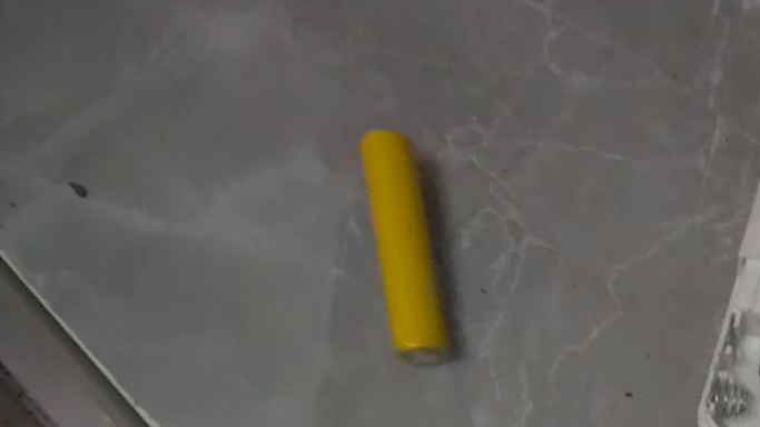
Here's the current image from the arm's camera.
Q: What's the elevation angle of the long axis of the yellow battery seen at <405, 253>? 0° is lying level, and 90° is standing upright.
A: 2°
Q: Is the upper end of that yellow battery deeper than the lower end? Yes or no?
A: yes
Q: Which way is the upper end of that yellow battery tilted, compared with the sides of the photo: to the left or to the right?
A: to the left
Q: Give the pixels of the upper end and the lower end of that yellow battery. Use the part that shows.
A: <384, 130> and <423, 364>
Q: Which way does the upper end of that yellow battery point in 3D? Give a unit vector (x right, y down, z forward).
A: x=-0.06, y=-0.86, z=0.51
